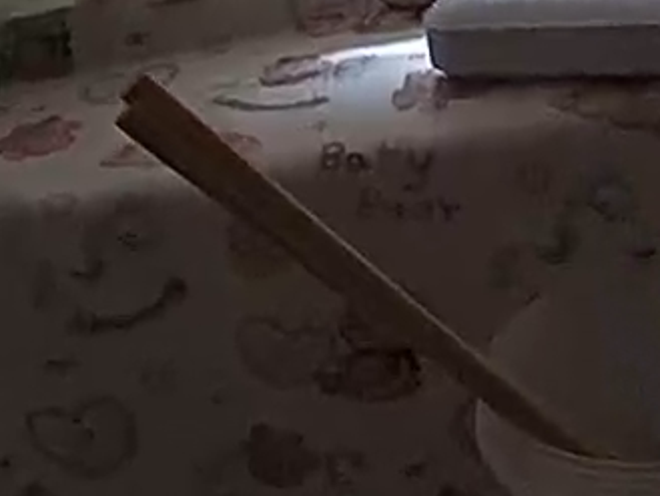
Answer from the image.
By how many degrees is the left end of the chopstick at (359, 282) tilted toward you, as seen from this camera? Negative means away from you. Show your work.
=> Ends: left (124, 92); right (596, 467)
Axis, right to left (right, down, forward): [-0.74, -0.60, -0.32]
Result: 22
